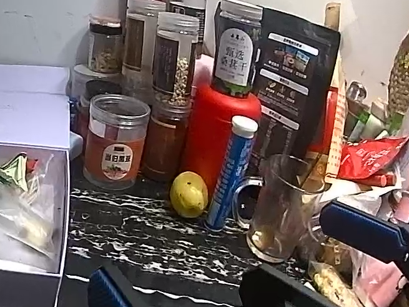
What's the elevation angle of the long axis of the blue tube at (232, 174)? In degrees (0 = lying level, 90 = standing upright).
89°
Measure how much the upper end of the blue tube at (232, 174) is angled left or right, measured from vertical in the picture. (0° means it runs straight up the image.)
18° right
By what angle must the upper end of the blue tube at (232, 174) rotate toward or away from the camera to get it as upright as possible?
0°
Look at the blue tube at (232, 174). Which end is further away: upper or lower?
lower
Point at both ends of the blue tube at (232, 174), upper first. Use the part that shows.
(248, 117) and (211, 229)
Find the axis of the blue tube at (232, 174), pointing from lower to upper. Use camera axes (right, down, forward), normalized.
x=0.26, y=-0.88, z=-0.40
